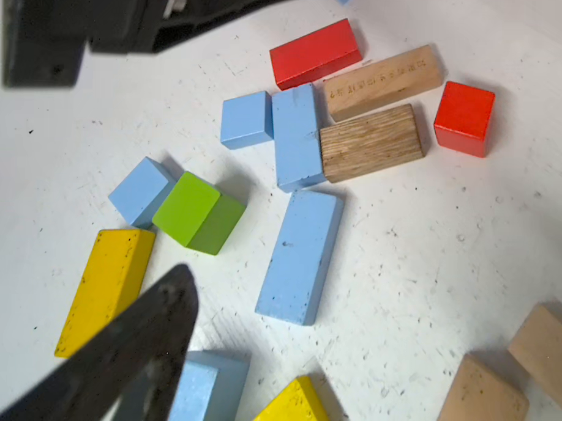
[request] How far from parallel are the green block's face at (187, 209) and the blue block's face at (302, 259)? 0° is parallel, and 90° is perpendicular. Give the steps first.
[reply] Normal (right, down, forward): [-0.33, -0.27, -0.90]
Other normal: [-0.39, -0.25, -0.89]
Result: 4 degrees
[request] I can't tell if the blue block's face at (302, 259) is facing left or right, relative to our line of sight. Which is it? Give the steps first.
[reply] Normal (right, down, forward): [-0.39, -0.25, -0.89]
Result: Left
